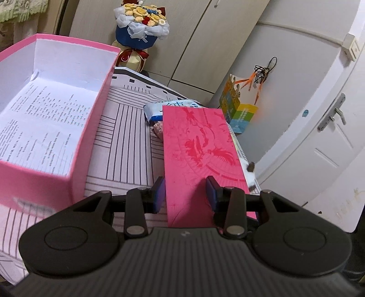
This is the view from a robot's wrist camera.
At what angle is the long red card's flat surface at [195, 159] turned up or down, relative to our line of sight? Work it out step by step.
Normal (right, down, forward): x=0.14, y=-0.61, z=-0.78
Result: 35 degrees up.
